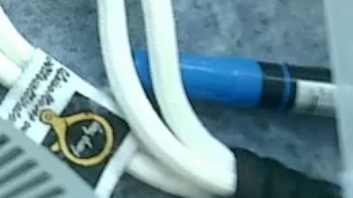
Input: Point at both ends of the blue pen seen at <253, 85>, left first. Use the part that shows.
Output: <177, 75> and <335, 96>
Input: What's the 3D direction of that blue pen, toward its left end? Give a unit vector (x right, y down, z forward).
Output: (-0.97, -0.11, -0.24)
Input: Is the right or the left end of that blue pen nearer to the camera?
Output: Left
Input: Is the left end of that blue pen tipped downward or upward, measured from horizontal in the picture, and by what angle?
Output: 7 degrees up
